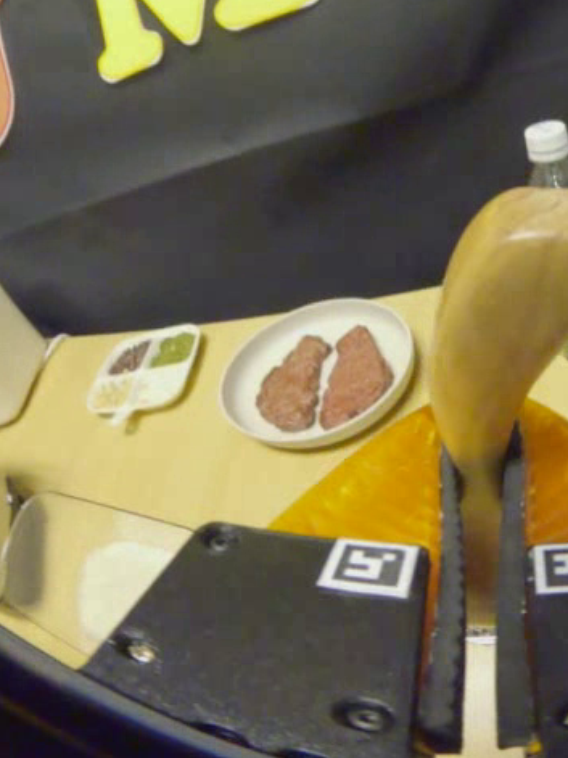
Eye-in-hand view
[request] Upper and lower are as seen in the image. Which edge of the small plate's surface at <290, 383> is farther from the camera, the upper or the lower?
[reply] the upper edge
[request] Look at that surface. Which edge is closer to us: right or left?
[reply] the right edge
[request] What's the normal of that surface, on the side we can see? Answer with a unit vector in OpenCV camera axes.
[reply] (-0.48, -0.63, -0.61)
